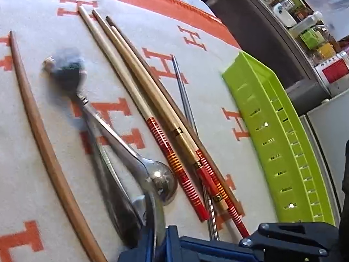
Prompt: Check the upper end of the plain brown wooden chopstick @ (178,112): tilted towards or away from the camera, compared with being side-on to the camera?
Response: Away.

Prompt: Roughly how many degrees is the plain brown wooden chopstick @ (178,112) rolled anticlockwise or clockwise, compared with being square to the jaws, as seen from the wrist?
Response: Anticlockwise by 33°.

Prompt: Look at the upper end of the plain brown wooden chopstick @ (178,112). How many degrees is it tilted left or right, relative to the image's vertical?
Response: Left by 34°.

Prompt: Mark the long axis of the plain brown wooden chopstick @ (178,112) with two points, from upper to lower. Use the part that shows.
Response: (107,15) and (242,215)

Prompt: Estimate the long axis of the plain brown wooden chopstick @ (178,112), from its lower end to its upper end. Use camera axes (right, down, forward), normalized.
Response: [-0.53, -0.83, 0.20]

